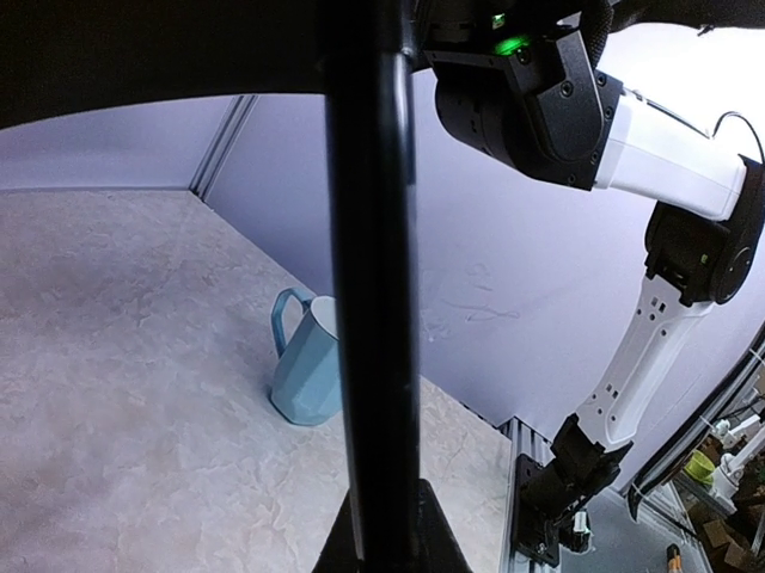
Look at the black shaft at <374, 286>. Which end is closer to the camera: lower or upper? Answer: Upper.
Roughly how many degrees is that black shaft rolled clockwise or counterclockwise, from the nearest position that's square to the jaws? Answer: CCW by 1 degree.
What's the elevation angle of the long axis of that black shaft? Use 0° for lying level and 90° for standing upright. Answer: 54 degrees.
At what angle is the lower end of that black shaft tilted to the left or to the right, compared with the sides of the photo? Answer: Right by 3 degrees.
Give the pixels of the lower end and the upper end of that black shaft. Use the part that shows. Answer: <391, 572> and <361, 1>
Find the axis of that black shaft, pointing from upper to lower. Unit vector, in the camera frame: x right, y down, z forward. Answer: (0.05, 0.98, 0.22)
